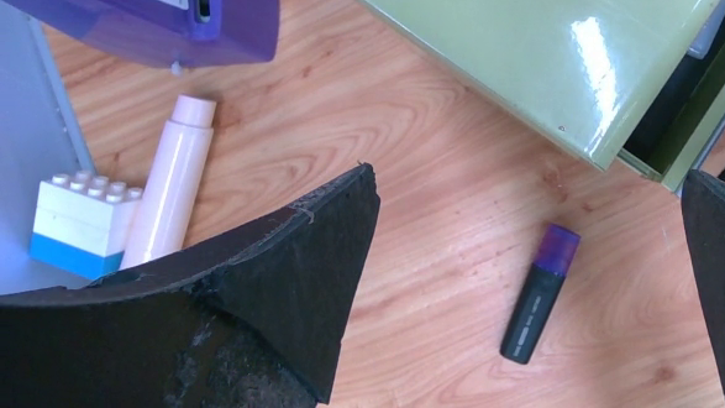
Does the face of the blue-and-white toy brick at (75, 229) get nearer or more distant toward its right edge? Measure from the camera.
nearer
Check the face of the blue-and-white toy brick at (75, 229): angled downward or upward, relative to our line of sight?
down
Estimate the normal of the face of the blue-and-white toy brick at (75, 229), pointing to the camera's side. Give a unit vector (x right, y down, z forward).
(-0.46, 0.19, -0.87)
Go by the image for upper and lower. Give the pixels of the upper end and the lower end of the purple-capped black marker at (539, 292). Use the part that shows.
(565, 228) and (511, 360)
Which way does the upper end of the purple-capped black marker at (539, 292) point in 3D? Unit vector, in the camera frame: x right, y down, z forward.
(0.34, -0.91, -0.25)
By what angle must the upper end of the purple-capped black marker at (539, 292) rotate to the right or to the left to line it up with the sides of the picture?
turn it left by 22°
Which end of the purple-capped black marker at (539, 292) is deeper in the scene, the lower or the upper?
lower
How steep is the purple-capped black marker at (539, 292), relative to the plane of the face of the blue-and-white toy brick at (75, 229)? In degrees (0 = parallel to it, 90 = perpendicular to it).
6°
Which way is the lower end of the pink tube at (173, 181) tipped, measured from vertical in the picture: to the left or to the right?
left
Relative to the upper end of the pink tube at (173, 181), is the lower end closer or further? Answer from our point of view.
further
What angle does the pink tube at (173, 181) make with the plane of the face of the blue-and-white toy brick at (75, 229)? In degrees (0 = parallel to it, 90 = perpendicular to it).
7°
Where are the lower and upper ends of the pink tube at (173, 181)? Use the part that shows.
(147, 271) and (197, 98)
